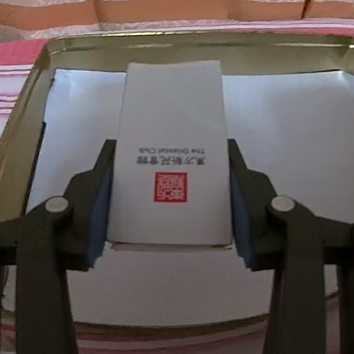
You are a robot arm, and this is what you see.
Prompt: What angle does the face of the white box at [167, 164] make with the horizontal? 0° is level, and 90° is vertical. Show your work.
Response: Normal (right, down, forward): x=0.01, y=-0.29, z=-0.96
Up: x=0.02, y=-0.54, z=-0.84
Result: 16°

